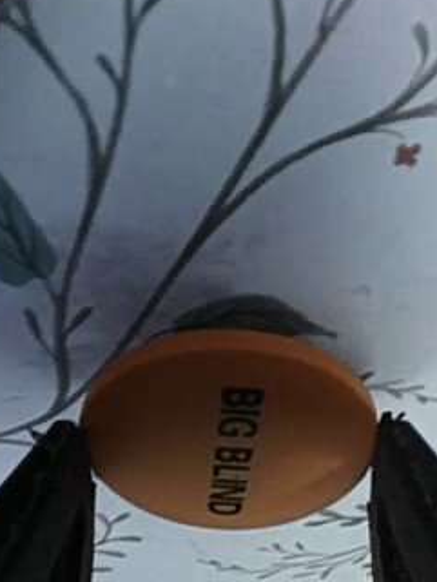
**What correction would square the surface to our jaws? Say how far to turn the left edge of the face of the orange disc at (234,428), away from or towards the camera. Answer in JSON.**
{"turn": "towards", "degrees": 2}

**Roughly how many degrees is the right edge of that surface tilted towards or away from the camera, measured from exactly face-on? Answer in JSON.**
{"direction": "towards", "degrees": 3}

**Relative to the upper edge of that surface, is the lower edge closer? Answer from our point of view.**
no

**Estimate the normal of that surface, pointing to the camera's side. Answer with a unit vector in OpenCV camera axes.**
[-0.07, 0.50, -0.86]

